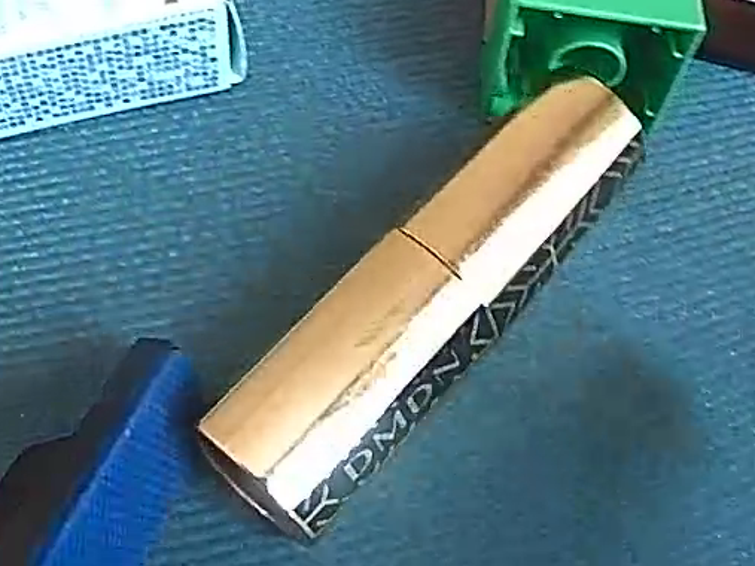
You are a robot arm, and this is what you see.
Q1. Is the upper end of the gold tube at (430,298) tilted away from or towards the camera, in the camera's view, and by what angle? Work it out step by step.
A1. Ends: upper (615,96); lower (242,496)
Axis, lower to upper (right, down, forward): [0.66, -0.68, 0.30]
Result: 21° away from the camera.

